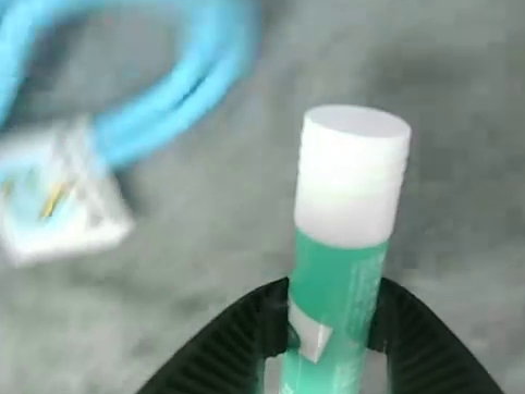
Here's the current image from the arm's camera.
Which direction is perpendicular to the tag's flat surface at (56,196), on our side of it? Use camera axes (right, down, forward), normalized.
(-0.15, 0.36, -0.92)
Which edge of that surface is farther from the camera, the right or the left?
left
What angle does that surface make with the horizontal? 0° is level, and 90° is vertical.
3 deg
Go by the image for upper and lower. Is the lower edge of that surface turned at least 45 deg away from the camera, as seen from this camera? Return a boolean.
false
